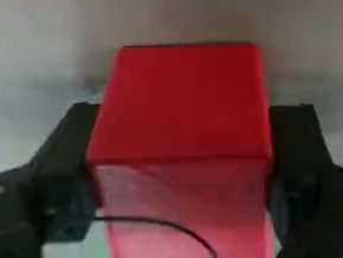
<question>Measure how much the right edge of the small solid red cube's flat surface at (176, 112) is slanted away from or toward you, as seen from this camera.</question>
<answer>Toward by 7°.</answer>
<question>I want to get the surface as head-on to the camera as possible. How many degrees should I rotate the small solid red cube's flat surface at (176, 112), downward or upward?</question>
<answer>Turn it down by 49°.</answer>
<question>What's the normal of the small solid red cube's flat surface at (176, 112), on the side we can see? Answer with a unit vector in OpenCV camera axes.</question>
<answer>(-0.08, -0.73, -0.68)</answer>
